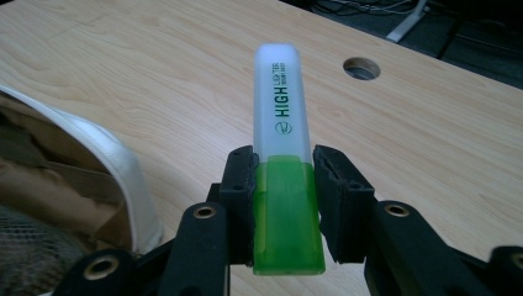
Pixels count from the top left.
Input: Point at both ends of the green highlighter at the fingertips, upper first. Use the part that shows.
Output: x=278, y=42 and x=286, y=274
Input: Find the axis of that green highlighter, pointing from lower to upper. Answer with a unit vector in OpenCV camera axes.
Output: [0.01, -0.85, 0.53]
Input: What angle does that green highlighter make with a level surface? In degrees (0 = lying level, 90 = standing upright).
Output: 3°
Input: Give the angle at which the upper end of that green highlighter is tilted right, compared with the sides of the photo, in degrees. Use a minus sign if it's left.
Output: -2
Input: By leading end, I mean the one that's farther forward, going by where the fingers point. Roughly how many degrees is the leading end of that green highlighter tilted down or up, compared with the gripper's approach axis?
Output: 40° up
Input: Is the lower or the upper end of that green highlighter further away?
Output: the upper end
